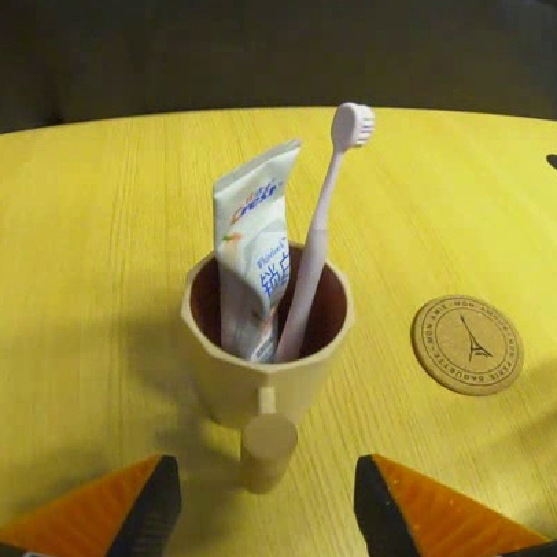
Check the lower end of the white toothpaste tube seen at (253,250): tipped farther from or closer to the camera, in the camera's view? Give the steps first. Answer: Ends: lower (252,362); upper (255,139)
Axis, upper to lower (right, down, forward): [-0.04, 0.89, 0.46]
Result: farther
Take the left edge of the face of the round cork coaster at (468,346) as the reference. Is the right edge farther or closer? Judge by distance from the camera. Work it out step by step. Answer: Normal (right, down, forward): [0.11, -0.59, -0.80]
Result: farther
